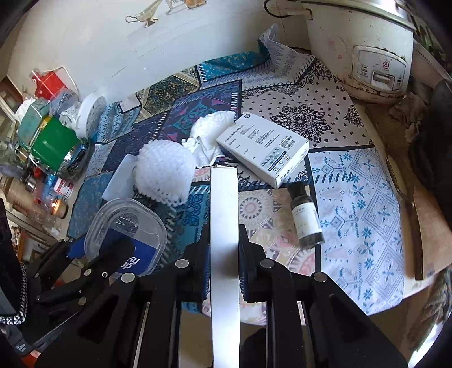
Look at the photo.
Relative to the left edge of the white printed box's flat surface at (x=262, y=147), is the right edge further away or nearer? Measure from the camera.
nearer

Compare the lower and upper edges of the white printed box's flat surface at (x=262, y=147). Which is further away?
upper

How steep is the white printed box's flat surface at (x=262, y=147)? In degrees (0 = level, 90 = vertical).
1 degree

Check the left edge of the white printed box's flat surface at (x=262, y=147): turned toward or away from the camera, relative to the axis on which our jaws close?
away

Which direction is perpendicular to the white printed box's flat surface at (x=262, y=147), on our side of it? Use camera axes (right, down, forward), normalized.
[-0.33, -0.47, -0.82]

